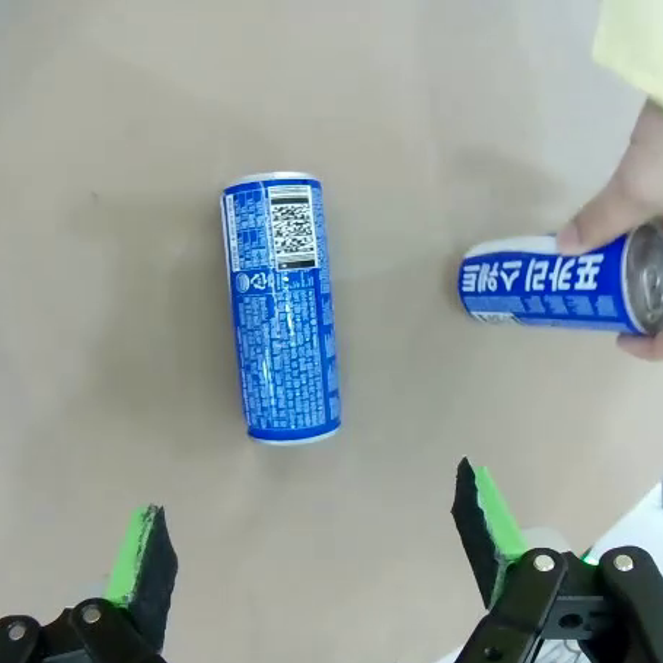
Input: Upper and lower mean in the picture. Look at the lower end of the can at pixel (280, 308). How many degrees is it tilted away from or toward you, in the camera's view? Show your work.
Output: Ends: lower (299, 443); upper (262, 173)
Axis, upper to lower (right, down, forward): [0.12, 0.98, 0.14]
Result: 5 degrees away from me
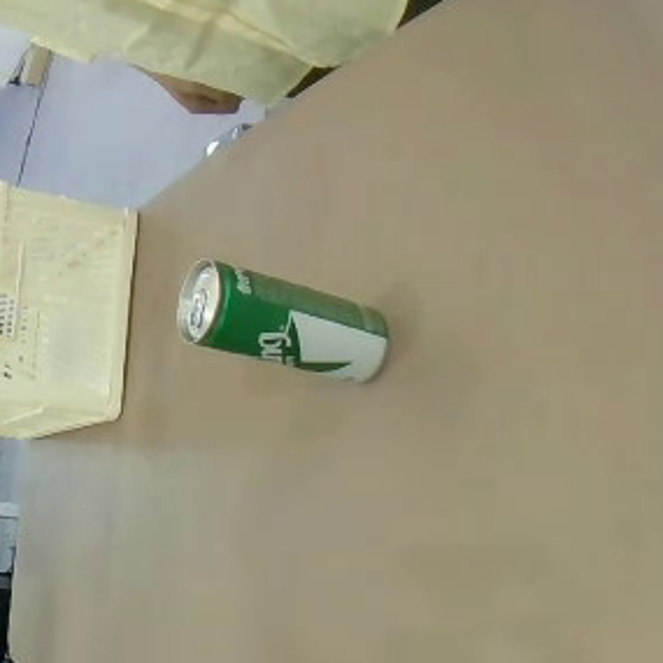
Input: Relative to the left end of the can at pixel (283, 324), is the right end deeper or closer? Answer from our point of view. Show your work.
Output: Ends: right (385, 355); left (180, 295)
Axis, left to right (right, down, forward): [0.81, 0.24, 0.54]
Result: deeper
